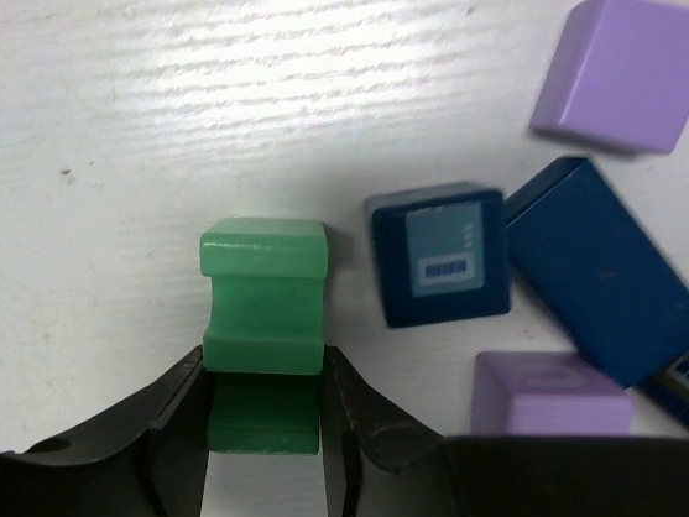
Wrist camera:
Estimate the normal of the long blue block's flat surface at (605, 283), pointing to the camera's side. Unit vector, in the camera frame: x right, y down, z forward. x=0.04, y=0.17, z=-0.98
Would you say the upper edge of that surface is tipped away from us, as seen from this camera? No.
